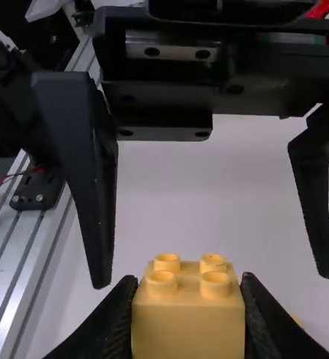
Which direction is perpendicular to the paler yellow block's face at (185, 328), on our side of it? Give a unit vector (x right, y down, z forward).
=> x=-0.11, y=0.10, z=-0.99
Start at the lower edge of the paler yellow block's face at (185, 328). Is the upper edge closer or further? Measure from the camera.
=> closer
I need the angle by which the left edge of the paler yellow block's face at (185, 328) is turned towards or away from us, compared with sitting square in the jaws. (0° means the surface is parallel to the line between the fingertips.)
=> away from us by 2 deg
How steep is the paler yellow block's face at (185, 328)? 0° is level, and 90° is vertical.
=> 43 deg
